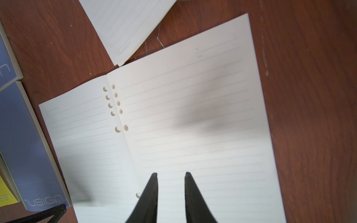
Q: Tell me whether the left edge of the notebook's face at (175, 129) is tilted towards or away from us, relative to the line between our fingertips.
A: Away from us
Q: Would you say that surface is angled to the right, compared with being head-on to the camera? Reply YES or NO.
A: NO
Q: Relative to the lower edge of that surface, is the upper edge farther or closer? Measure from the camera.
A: Closer
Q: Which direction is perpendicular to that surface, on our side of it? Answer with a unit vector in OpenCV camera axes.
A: [-0.24, 0.20, -0.95]
